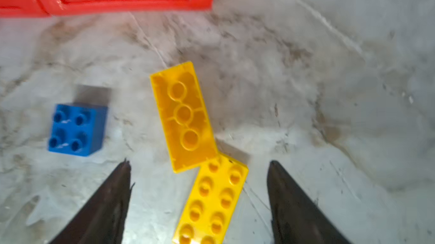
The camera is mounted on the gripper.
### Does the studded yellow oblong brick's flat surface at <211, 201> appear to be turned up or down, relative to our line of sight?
Down

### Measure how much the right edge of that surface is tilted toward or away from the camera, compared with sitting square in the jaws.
Toward by 7 degrees

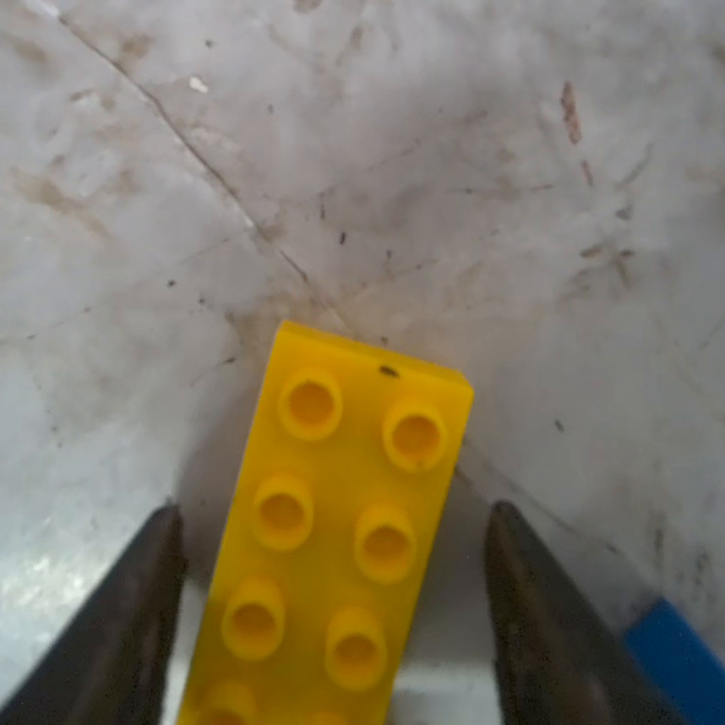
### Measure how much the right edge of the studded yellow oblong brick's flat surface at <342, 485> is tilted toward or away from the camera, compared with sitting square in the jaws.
Toward by 1 degree

